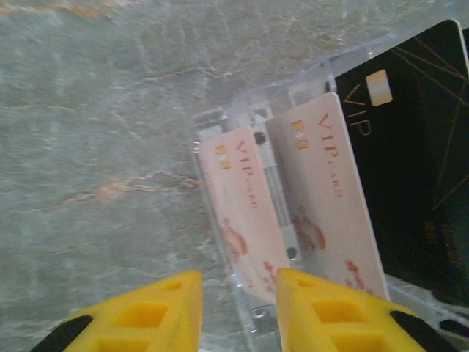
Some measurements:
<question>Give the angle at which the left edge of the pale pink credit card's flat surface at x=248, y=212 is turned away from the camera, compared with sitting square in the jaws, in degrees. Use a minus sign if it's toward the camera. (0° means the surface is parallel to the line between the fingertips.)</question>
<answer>54</answer>
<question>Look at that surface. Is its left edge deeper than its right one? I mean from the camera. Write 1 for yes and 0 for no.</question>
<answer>1</answer>
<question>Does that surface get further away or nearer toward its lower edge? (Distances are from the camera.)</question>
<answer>further away</answer>
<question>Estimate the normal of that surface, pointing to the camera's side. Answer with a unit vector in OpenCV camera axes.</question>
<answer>x=-0.82, y=0.28, z=-0.50</answer>
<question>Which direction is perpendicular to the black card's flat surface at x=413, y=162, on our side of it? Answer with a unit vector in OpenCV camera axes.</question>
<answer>x=-0.90, y=0.26, z=-0.36</answer>
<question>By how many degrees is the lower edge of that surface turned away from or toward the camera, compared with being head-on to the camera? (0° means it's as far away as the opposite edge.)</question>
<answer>away by 17°</answer>
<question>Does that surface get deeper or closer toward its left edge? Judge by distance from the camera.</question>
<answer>deeper</answer>
